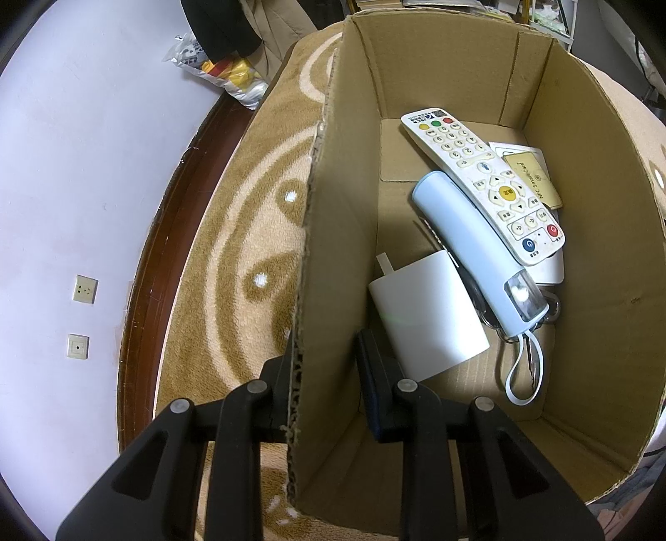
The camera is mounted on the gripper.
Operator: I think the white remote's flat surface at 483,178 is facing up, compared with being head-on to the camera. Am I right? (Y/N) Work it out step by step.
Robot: Normal (right, down, forward): x=-0.33, y=-0.33, z=-0.88
Result: Y
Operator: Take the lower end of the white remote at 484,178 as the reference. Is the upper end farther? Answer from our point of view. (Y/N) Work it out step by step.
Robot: Ends: upper 409,108; lower 546,260
Axis, lower to upper (right, down, forward): x=-0.35, y=-0.82, z=0.45
Result: Y
